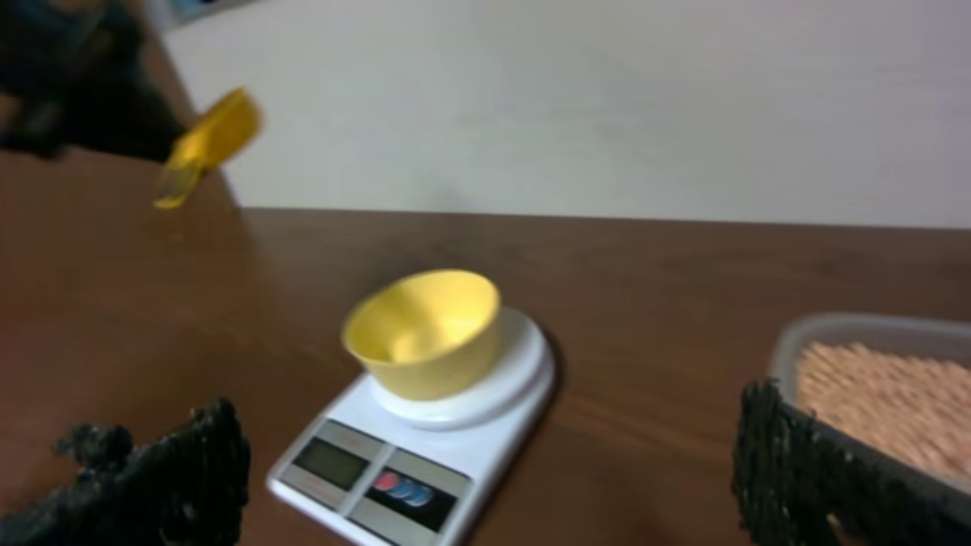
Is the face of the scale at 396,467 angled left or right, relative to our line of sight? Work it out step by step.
Normal (right, down, forward): [-0.27, -0.80, -0.54]
Result: left
